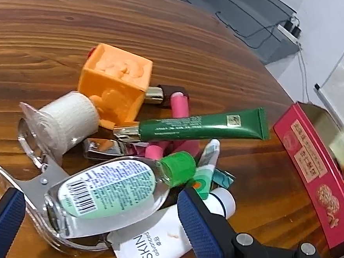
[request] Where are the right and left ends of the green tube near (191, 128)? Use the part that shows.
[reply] (269, 121) and (113, 134)
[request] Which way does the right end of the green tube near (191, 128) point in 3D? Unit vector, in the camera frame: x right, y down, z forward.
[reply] [0.98, -0.08, -0.19]
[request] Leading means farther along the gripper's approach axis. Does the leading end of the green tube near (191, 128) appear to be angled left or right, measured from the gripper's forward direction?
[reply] Left
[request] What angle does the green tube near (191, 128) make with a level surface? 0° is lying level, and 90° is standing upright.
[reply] 37°
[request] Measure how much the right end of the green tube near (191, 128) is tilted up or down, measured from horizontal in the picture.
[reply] 5° up
